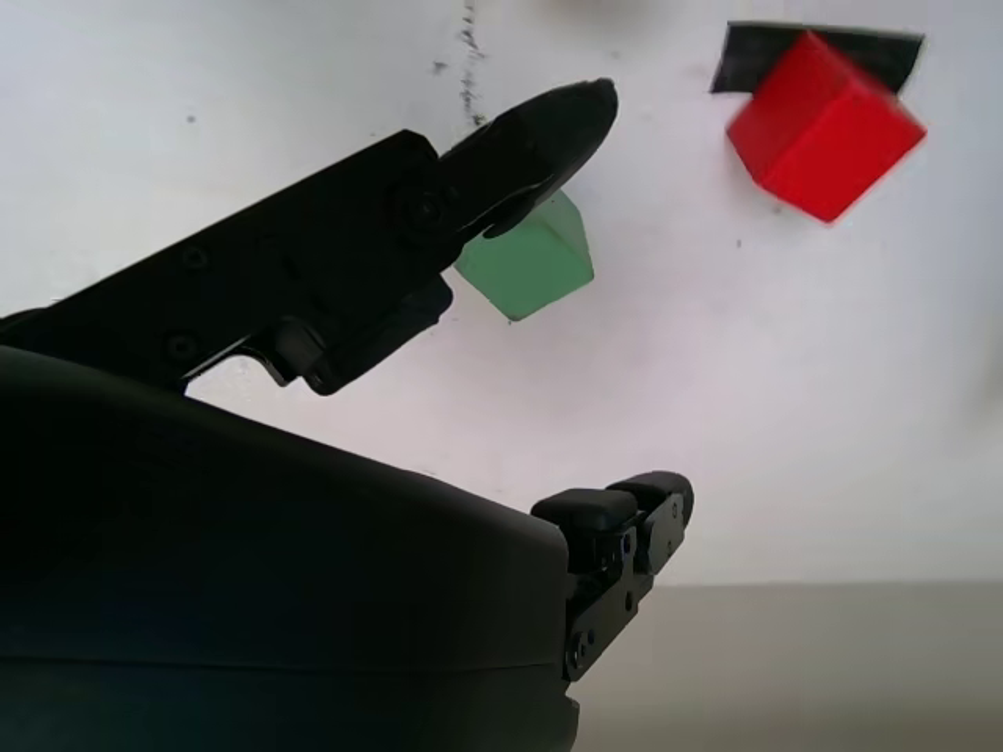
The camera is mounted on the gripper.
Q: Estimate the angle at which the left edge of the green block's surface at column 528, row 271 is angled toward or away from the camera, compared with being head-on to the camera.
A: 4 degrees toward
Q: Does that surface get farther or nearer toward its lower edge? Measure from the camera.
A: farther
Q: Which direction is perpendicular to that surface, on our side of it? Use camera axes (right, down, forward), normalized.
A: [0.02, 0.81, -0.58]
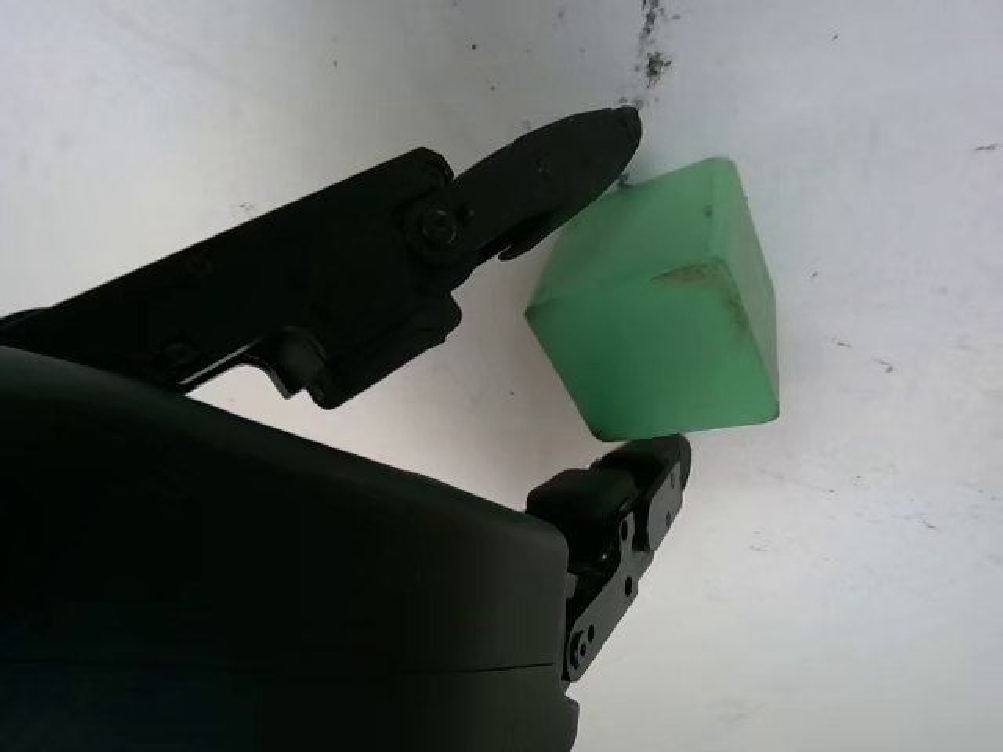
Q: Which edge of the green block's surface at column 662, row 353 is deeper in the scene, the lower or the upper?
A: lower
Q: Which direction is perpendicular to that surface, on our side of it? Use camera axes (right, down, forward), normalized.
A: [-0.33, 0.65, -0.68]
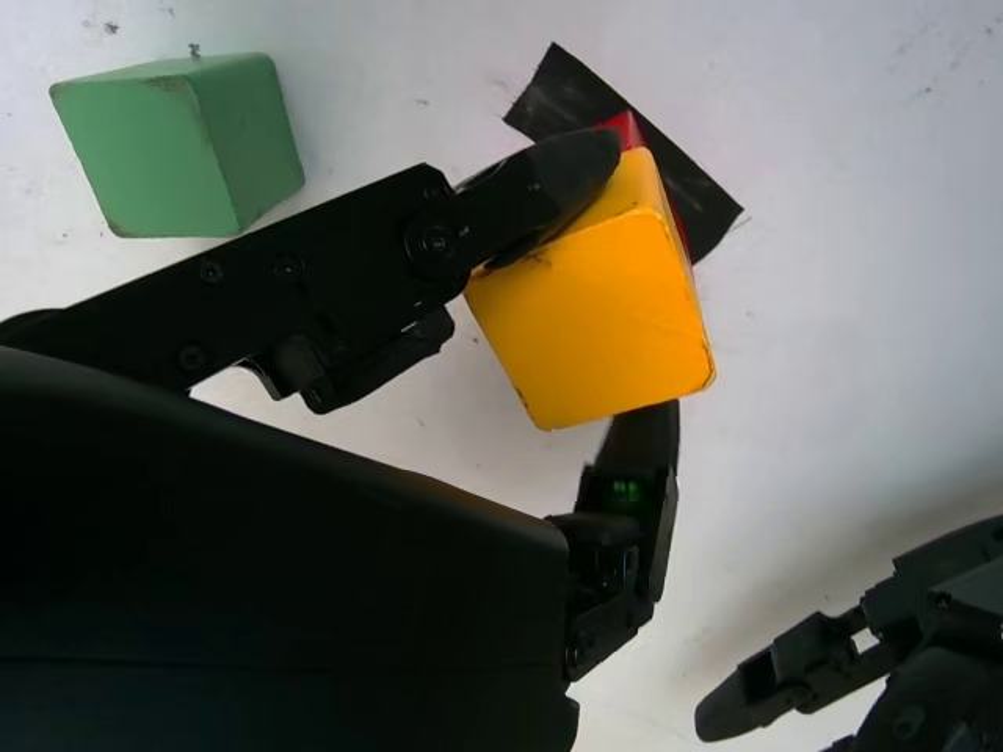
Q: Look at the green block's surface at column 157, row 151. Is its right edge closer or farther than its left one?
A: closer
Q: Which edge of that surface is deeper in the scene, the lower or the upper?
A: lower
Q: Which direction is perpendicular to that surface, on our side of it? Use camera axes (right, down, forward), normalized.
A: [-0.19, 0.60, -0.78]
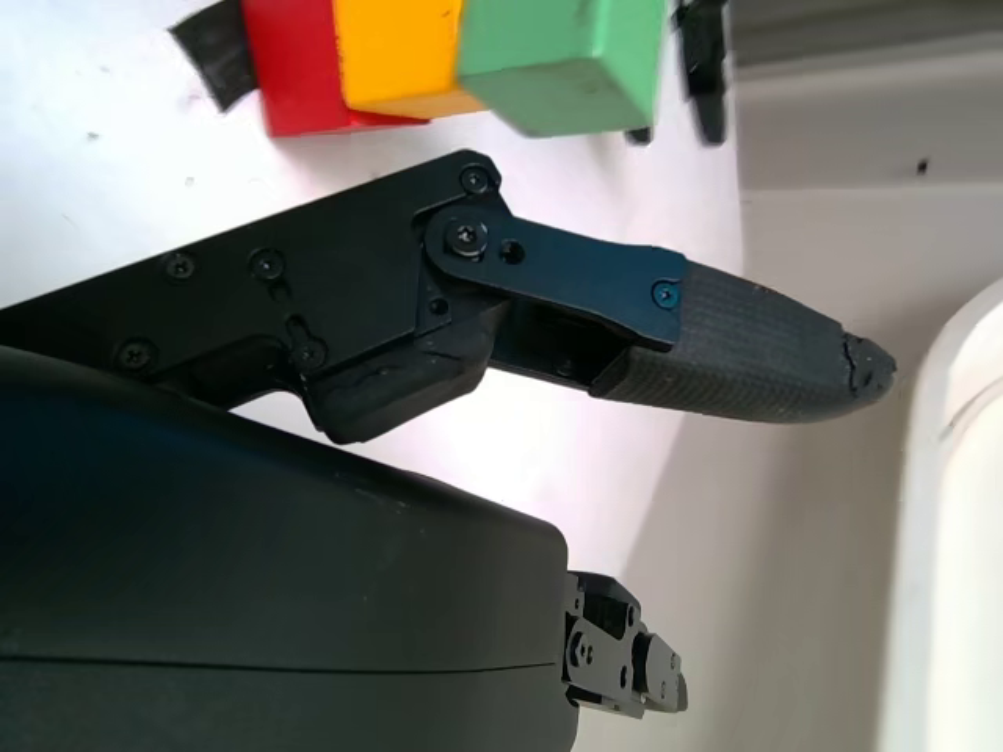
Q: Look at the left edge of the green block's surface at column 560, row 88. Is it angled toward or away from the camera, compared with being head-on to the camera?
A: away
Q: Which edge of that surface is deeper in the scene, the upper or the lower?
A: lower
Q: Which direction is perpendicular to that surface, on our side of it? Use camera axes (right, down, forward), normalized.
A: [-0.12, 0.99, 0.01]
